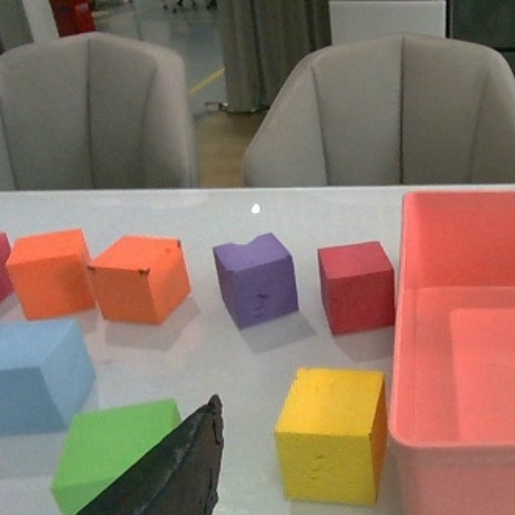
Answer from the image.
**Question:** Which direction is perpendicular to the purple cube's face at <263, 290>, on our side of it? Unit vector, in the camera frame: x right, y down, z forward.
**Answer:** x=0.29, y=0.43, z=-0.86

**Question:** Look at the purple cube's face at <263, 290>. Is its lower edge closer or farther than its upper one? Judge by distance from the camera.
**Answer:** Farther

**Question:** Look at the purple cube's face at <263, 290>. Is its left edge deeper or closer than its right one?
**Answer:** Closer

